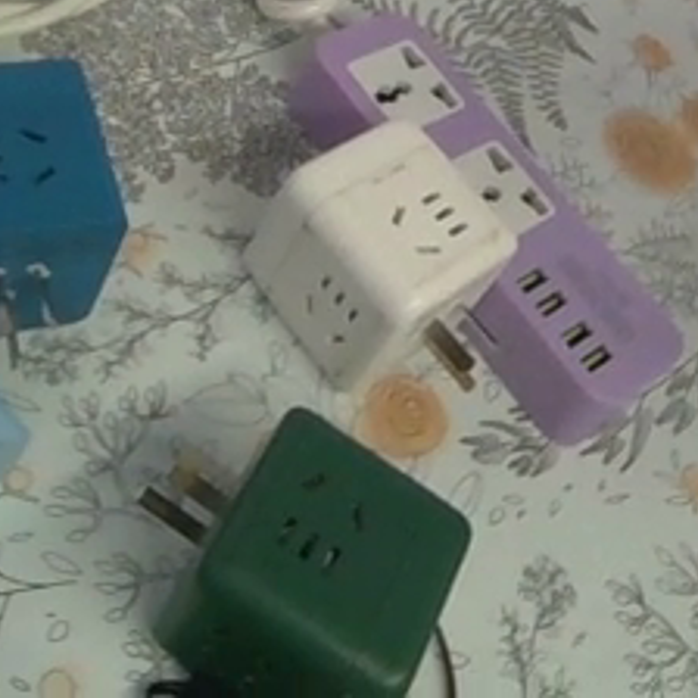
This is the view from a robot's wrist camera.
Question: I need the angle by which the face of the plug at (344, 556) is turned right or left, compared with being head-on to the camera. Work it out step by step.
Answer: Normal (right, down, forward): x=0.35, y=-0.48, z=-0.80
Result: 22° right

